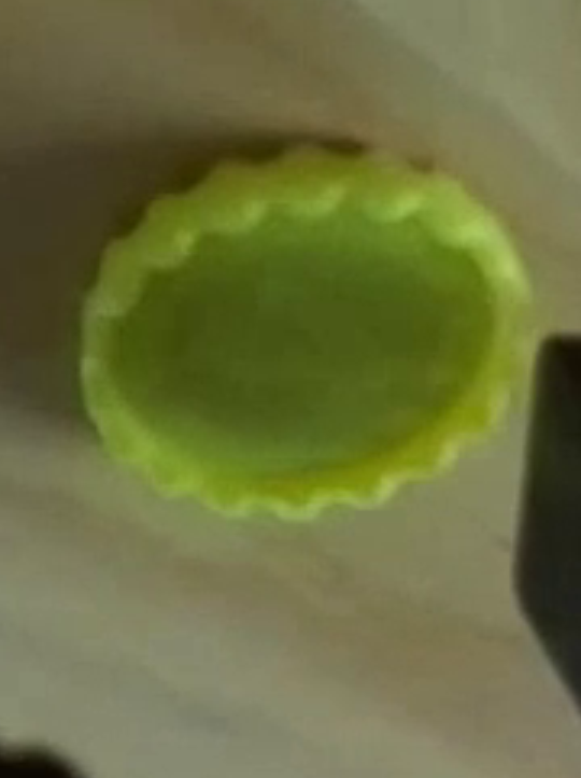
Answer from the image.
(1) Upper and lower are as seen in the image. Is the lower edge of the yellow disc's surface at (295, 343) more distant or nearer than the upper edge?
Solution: more distant
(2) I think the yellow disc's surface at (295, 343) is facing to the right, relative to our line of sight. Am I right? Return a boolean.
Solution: true
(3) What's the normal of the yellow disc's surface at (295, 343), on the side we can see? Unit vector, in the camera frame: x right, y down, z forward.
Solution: [0.13, 0.66, -0.74]
